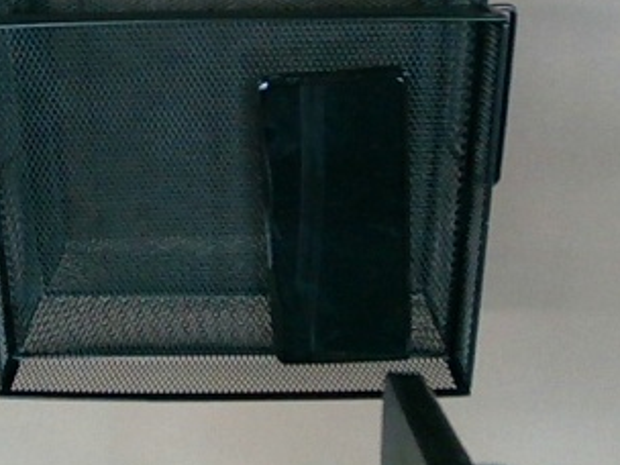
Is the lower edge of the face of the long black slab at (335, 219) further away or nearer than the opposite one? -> Further away.
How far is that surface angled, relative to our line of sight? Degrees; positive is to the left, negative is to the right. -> -6
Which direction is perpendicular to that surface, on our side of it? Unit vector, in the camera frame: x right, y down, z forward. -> [0.07, 0.45, -0.89]
